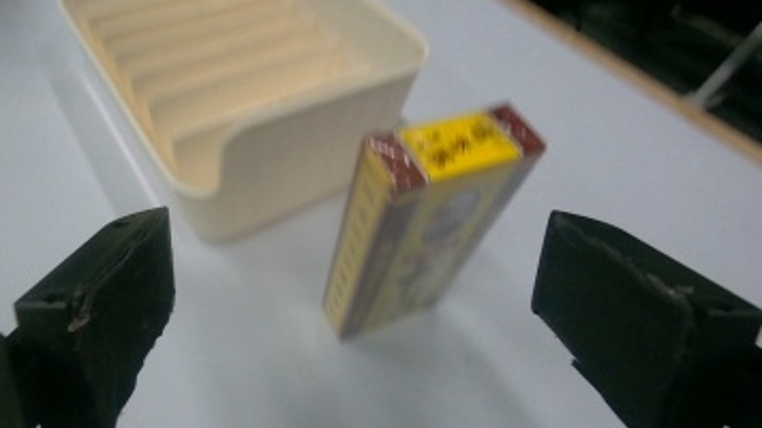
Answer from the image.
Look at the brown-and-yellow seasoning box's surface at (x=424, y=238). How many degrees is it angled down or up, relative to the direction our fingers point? 37° down
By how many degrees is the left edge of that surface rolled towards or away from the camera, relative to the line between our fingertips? 21° towards
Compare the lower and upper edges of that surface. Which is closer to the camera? Upper
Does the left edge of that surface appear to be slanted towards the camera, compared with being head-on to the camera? Yes
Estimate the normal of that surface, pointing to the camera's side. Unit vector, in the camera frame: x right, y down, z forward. x=0.44, y=0.77, z=-0.46
